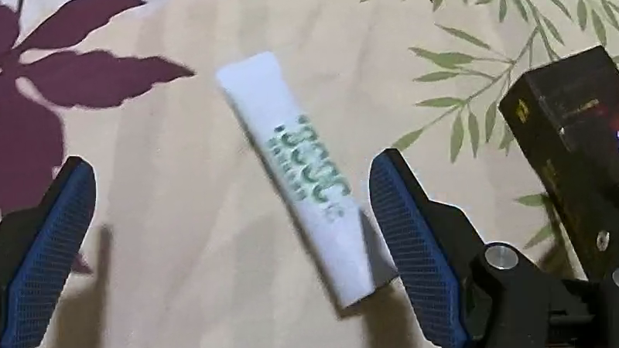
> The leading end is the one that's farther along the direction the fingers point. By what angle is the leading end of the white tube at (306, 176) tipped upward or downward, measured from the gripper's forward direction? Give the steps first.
Ends: upper (239, 58); lower (372, 293)
Axis, lower to upper (right, down, forward): (-0.46, -0.80, 0.38)
Fingers: (-0.16, -0.51, 0.84)
Result: 30 degrees up
